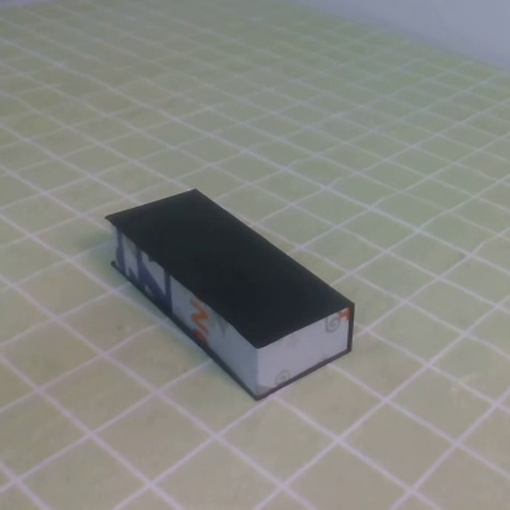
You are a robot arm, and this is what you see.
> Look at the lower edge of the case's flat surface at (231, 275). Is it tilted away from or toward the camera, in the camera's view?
Toward the camera.
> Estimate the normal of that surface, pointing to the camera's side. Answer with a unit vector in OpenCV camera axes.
(-0.02, -0.83, -0.56)
